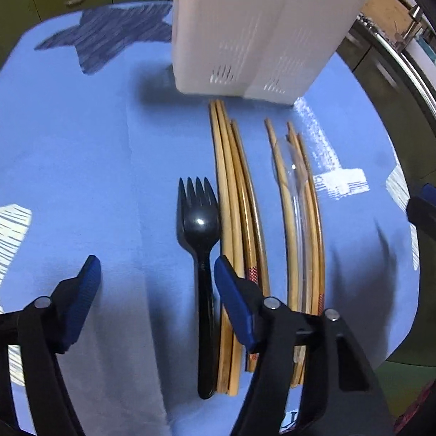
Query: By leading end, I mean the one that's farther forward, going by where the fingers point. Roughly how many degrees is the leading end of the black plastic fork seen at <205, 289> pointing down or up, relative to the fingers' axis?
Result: 58° up
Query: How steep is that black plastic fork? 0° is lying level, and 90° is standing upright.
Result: 1°
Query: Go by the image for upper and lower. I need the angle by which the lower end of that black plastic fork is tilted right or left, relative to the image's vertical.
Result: 3° right
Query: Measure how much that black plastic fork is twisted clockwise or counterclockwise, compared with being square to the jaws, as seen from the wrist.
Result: 3° counterclockwise
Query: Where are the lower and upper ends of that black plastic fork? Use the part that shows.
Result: <206, 398> and <196, 177>
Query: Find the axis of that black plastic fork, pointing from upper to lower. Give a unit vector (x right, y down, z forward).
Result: x=0.11, y=0.97, z=-0.22
